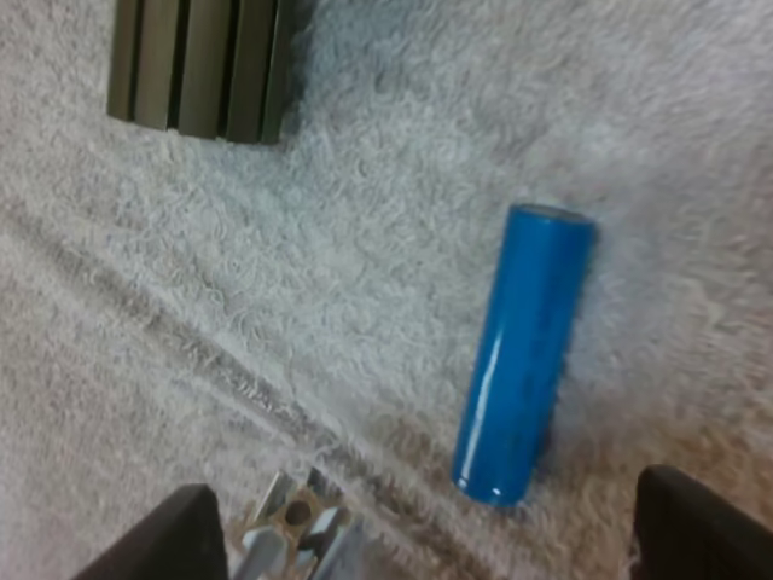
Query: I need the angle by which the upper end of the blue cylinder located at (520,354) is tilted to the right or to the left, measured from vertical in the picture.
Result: 14° right
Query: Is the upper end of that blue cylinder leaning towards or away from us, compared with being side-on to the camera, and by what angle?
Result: 17° towards
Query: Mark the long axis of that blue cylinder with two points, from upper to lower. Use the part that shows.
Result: (556,208) and (485,502)
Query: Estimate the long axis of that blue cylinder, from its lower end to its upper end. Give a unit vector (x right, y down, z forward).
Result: x=0.18, y=-0.95, z=-0.24
